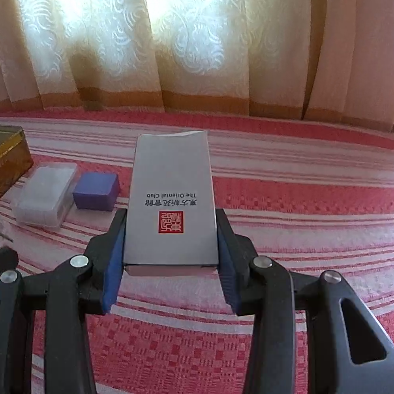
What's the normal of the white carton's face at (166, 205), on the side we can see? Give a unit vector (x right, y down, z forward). (0.01, -0.47, -0.88)
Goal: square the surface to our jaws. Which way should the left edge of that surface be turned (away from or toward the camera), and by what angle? turn it toward the camera by 5°
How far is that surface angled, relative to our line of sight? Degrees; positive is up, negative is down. 26
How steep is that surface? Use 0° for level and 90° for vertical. 20°
